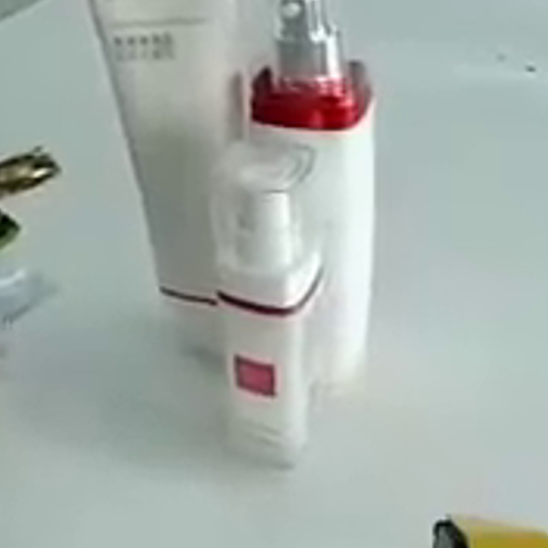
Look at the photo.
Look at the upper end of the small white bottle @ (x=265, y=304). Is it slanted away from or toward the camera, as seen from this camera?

Toward the camera

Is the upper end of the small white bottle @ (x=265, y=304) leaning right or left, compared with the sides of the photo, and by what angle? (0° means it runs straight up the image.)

Left by 3 deg

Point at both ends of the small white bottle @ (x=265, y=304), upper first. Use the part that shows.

(x=252, y=143) and (x=268, y=466)

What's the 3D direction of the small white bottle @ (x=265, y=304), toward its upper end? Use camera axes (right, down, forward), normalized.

x=-0.04, y=-0.85, z=-0.52

